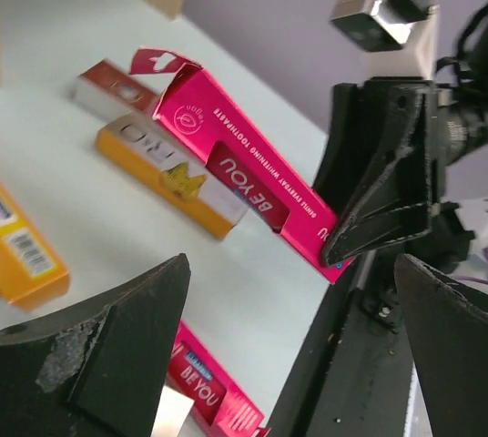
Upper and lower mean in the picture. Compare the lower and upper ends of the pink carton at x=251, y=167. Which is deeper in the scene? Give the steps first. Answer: Ends: upper x=140, y=48; lower x=347, y=270
Axis, lower to upper (right, down, forward): x=-0.65, y=-0.62, z=-0.43
Result: the lower end
